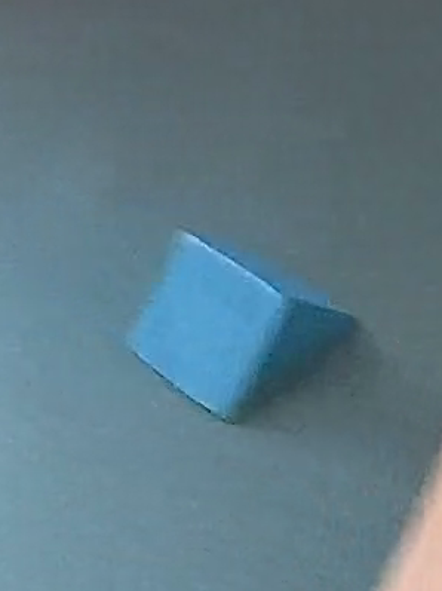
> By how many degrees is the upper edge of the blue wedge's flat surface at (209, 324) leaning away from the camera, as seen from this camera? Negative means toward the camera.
6
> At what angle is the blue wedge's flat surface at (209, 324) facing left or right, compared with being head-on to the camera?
left by 36 deg
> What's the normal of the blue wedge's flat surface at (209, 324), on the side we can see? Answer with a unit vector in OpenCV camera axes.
x=-0.57, y=-0.12, z=-0.81
